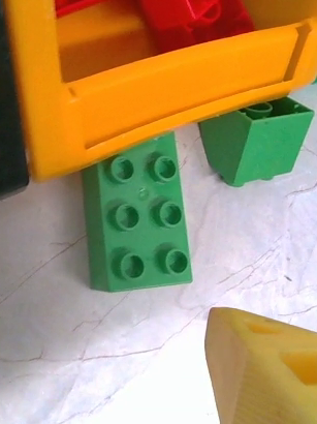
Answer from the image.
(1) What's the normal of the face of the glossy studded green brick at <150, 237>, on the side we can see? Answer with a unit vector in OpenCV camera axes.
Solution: [0.44, -0.12, -0.89]
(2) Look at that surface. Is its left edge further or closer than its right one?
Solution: Closer.
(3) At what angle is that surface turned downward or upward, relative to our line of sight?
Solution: 4° upward.
